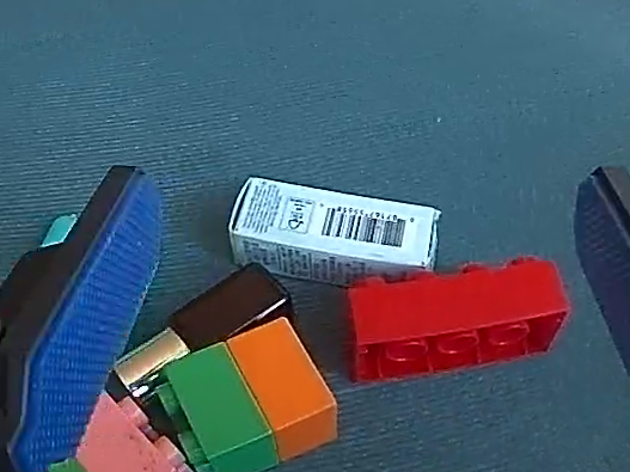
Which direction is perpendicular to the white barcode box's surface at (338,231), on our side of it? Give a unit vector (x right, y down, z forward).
x=-0.02, y=-0.53, z=-0.85

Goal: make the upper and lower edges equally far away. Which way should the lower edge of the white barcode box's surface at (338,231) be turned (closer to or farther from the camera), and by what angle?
turn it 32° farther from the camera

